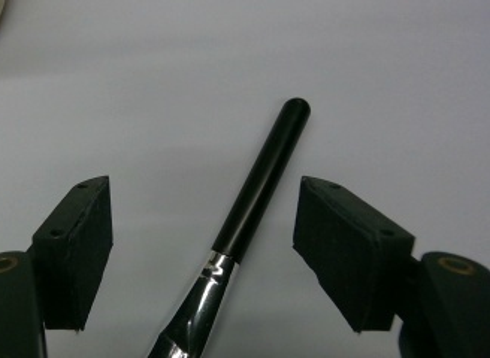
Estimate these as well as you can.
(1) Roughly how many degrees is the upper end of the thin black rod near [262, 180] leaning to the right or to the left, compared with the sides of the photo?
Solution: To the right by 27°
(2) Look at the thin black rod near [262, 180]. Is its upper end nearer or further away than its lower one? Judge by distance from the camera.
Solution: Further away
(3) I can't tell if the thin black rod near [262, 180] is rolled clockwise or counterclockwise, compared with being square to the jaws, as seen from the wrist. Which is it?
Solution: Clockwise
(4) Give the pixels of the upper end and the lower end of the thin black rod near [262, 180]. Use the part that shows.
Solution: [302, 99] and [224, 256]
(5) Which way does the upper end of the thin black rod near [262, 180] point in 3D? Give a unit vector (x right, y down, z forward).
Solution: [0.42, -0.84, 0.34]
